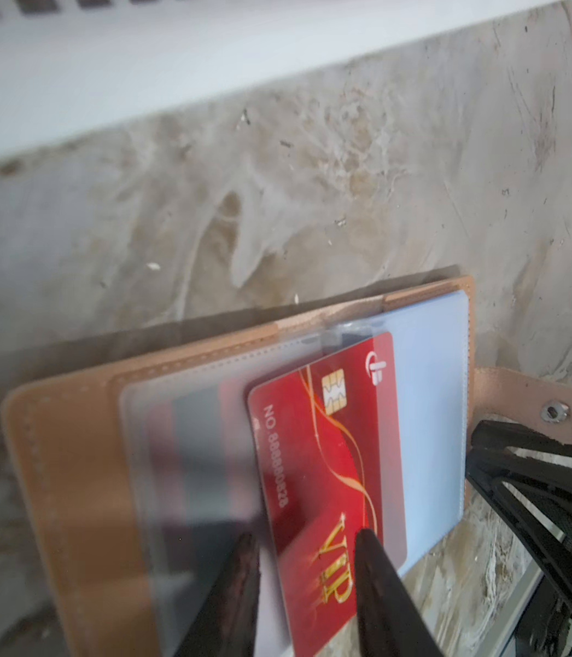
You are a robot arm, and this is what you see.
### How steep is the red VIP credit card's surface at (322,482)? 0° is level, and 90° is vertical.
1 degree.

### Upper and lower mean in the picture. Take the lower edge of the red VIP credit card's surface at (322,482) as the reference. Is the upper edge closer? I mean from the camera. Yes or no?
Yes.

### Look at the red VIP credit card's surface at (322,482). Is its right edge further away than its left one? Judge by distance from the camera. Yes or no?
Yes.

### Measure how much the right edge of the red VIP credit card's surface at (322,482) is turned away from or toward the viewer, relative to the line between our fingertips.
Away from the viewer by 39 degrees.

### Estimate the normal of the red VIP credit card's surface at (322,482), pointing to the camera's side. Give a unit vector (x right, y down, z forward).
(0.59, 0.08, -0.80)

